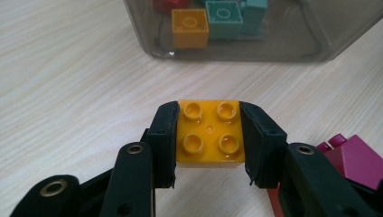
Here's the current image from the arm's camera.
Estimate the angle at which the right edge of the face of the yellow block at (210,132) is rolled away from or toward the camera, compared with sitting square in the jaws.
away by 2°
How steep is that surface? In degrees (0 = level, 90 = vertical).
0°
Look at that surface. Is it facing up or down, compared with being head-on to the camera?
up
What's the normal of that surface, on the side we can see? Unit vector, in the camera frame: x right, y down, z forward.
(0.03, -0.48, -0.88)
